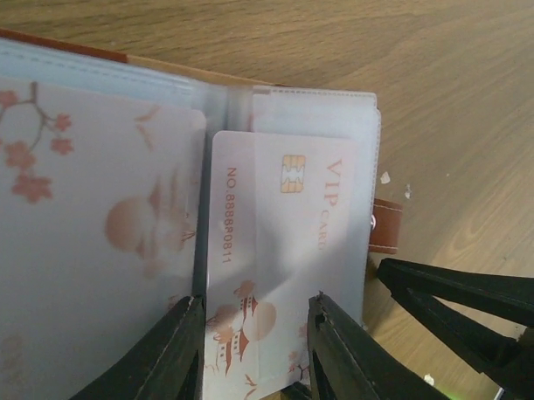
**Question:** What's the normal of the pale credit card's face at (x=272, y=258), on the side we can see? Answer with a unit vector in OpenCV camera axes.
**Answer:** (0.59, 0.17, -0.79)

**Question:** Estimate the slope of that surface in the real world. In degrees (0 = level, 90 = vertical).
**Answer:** 3 degrees

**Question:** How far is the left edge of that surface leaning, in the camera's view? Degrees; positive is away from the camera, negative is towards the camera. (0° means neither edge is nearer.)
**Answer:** -39

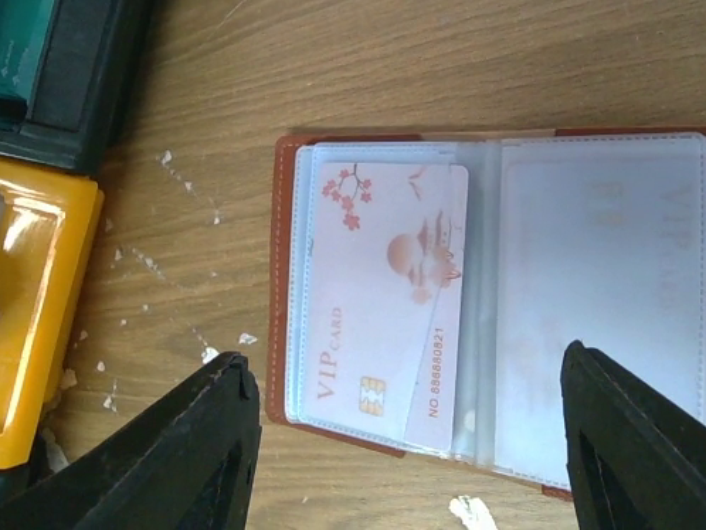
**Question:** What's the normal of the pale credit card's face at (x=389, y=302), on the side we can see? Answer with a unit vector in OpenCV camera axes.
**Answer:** (-0.52, 0.04, -0.85)

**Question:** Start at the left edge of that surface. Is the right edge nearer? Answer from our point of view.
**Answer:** Yes

